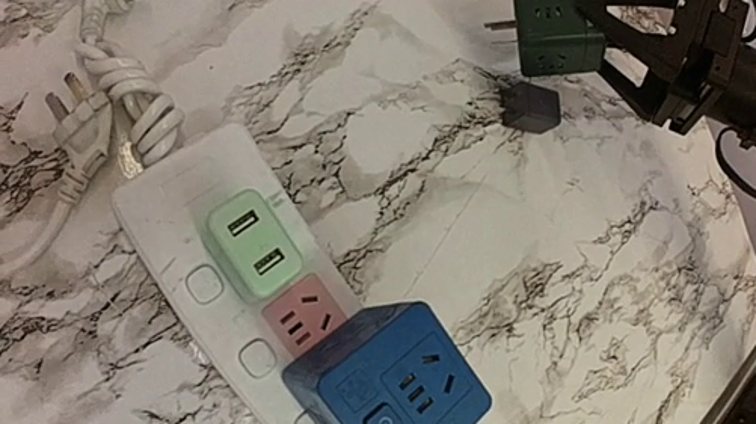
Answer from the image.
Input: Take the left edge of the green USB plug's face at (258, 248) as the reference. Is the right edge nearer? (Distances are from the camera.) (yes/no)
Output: No
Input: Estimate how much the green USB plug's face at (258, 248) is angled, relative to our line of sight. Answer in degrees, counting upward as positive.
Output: 8
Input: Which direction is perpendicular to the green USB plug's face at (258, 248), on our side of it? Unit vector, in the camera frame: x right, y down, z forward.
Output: [0.36, -0.20, -0.91]
